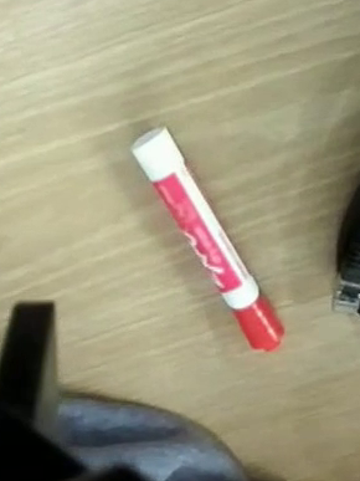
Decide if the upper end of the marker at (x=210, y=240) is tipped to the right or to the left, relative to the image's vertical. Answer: To the left.
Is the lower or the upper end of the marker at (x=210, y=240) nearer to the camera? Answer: The upper end.
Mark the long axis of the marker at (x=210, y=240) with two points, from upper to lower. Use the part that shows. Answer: (x=144, y=134) and (x=276, y=348)
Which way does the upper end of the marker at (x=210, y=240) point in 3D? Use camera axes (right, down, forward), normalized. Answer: (-0.50, -0.79, -0.36)
